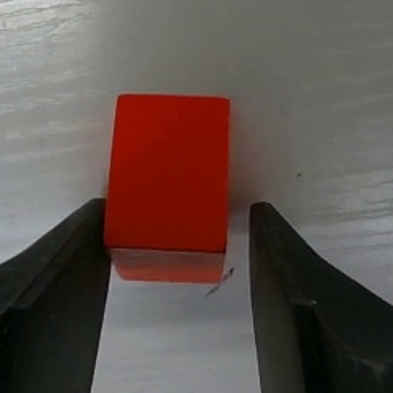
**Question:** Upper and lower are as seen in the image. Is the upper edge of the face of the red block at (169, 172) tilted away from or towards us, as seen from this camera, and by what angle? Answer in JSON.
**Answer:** {"direction": "away", "degrees": 5}

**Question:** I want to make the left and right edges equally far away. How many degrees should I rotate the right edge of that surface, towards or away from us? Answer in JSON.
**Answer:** {"turn": "away", "degrees": 3}

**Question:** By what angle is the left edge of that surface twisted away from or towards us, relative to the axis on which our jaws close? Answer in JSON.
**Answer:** {"direction": "towards", "degrees": 1}

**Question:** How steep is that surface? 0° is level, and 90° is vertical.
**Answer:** 31 deg

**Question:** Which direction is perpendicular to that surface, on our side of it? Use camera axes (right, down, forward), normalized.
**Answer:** x=0.00, y=-0.06, z=-1.00

